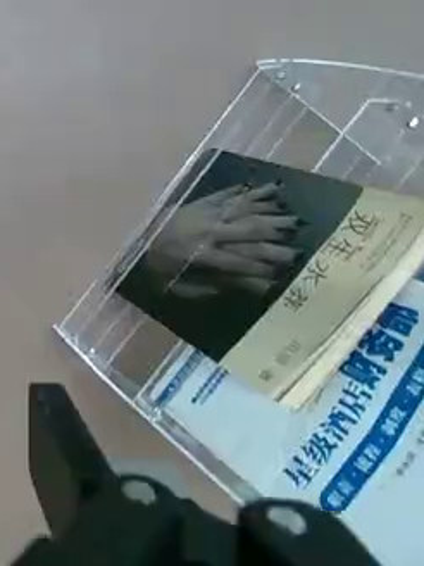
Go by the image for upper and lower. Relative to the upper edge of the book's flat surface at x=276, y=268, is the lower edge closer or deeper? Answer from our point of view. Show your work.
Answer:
Normal (right, down, forward): [-0.54, -0.51, -0.68]
Result: Closer
